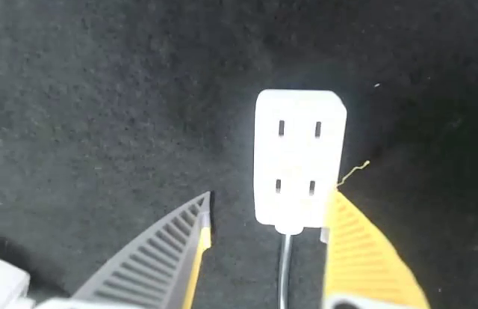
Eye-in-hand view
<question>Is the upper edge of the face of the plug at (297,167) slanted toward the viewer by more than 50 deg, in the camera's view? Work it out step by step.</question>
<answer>Normal (right, down, forward): (-0.08, 0.40, -0.91)
Result: No</answer>
